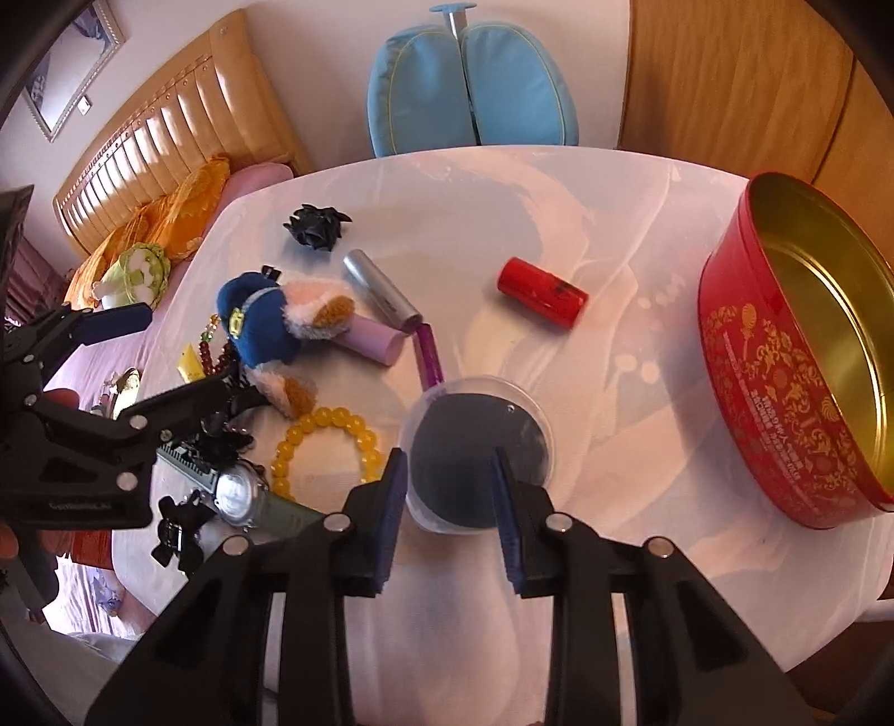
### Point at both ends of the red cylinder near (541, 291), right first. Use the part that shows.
(579, 317) and (502, 267)

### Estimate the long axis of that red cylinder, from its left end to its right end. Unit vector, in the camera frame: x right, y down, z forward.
x=0.72, y=0.59, z=-0.37

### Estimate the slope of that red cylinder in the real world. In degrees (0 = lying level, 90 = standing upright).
3°

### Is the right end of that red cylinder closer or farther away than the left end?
closer

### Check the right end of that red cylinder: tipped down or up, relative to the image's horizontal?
down

